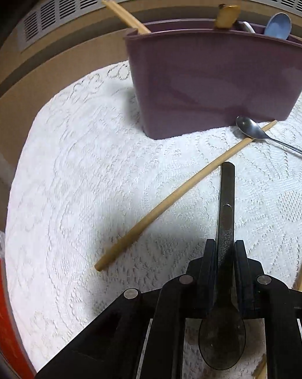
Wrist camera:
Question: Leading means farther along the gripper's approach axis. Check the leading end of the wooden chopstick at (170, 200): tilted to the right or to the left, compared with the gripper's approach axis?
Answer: right

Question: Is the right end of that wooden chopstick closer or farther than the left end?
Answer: farther

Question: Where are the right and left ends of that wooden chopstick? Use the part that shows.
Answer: (250, 136) and (96, 269)

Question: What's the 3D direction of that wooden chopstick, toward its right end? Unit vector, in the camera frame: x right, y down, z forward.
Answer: [0.78, -0.61, 0.14]

